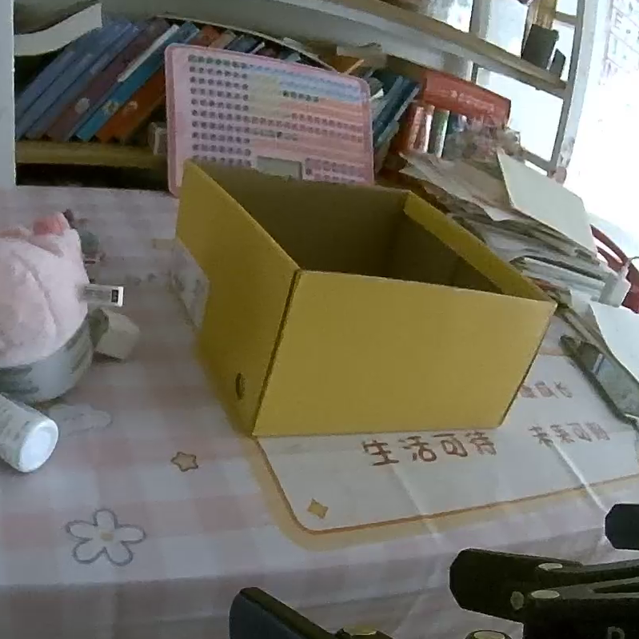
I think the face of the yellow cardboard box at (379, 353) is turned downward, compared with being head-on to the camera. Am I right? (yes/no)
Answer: Yes
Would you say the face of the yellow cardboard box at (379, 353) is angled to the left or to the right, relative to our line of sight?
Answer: Right
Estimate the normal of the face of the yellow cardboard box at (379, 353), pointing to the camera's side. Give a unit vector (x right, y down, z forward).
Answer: [0.42, 0.52, -0.75]
